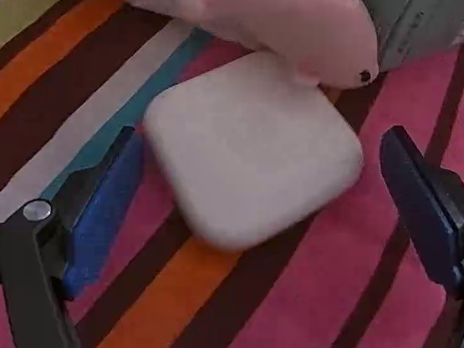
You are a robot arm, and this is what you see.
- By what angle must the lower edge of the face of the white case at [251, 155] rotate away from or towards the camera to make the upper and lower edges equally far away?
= turn it 22° away from the camera
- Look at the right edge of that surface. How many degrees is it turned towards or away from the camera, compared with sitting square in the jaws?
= 4° away
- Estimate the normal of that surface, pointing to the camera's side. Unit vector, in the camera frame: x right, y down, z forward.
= x=0.01, y=-0.33, z=-0.95
